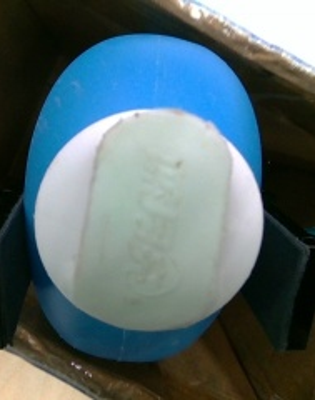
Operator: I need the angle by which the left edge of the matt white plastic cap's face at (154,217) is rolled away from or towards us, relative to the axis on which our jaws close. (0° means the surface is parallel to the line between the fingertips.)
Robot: 2° away
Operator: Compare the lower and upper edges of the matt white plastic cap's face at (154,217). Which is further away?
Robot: Lower
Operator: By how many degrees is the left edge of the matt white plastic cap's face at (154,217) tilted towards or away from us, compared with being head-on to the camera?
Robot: 7° towards
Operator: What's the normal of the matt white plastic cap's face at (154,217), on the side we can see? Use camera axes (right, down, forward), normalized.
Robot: x=0.12, y=0.24, z=-0.96
